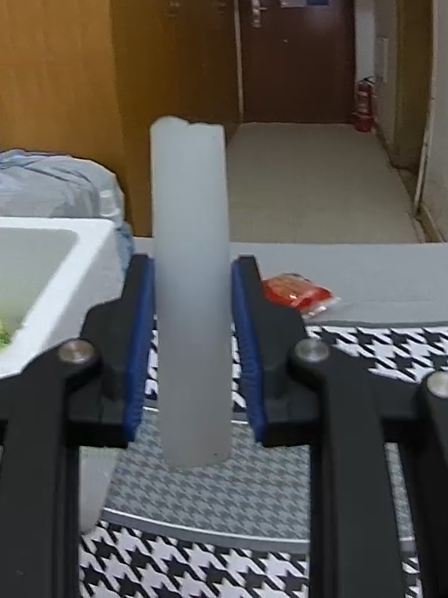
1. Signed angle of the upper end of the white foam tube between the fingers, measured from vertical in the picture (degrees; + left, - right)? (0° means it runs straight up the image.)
1
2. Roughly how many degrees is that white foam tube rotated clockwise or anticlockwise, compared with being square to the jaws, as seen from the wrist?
anticlockwise by 2 deg
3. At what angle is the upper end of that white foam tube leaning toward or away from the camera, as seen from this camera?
toward the camera by 2 deg
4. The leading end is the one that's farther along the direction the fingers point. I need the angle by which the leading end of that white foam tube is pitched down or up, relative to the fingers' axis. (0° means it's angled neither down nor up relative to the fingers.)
up by 59 deg
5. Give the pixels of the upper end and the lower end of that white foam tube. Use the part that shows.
(186,116) and (194,467)
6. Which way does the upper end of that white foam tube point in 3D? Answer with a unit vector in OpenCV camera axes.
[-0.03, -1.00, -0.04]
